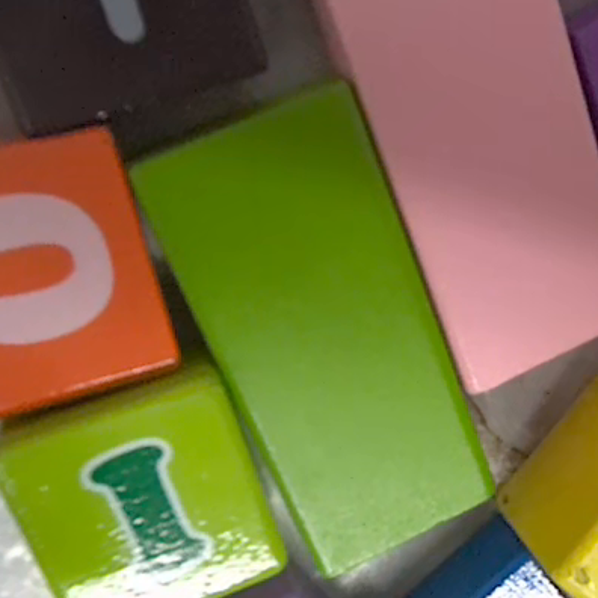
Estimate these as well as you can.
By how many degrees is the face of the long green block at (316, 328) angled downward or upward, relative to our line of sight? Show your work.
Normal (right, down, forward): (0.14, 0.23, -0.96)
Result: down by 15°
